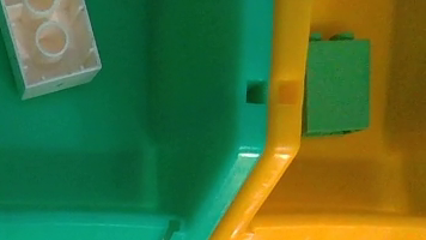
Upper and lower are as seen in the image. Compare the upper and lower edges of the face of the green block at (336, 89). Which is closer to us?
Lower.
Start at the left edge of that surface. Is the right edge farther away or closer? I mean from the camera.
Farther away.
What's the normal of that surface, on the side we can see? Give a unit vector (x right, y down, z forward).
(0.44, -0.20, -0.87)
